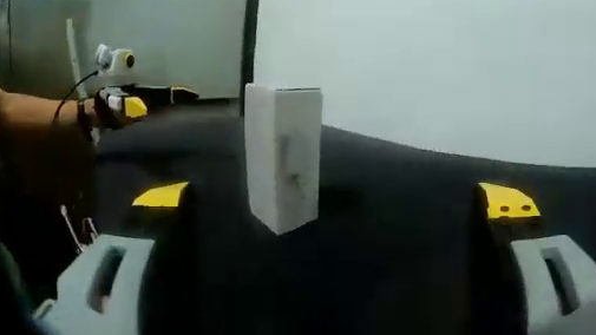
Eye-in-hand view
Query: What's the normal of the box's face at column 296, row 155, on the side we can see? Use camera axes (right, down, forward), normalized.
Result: x=0.60, y=0.31, z=-0.74
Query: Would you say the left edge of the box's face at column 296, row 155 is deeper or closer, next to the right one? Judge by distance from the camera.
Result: Closer
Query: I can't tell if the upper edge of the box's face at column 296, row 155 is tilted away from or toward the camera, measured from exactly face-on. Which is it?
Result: Toward the camera
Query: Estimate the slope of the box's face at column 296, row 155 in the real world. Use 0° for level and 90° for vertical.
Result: 88 degrees
